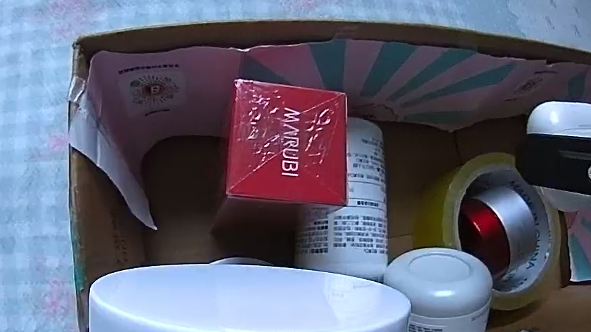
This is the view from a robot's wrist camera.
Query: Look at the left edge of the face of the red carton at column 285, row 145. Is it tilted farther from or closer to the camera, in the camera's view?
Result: closer
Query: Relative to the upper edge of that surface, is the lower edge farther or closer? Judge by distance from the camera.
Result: closer
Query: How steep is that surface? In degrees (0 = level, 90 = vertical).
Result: 4 degrees
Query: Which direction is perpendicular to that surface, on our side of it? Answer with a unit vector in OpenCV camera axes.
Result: x=0.22, y=-0.23, z=-0.95
